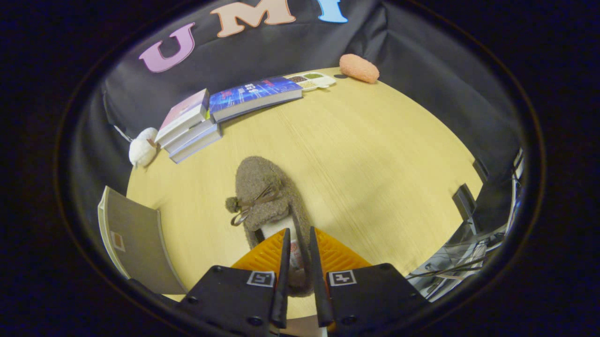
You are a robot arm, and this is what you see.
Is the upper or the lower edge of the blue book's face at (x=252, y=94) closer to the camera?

lower

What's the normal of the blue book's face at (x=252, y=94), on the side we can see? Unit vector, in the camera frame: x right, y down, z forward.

(0.01, -0.55, -0.83)

